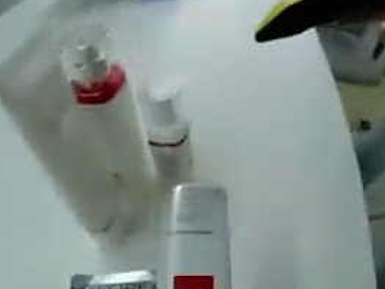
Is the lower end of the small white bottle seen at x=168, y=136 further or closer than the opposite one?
further
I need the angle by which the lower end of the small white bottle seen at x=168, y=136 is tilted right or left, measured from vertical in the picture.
right by 13 degrees
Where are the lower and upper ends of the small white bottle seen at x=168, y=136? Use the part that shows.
x=178, y=184 and x=157, y=88
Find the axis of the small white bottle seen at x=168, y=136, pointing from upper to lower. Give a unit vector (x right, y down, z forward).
(0.13, 0.81, 0.57)
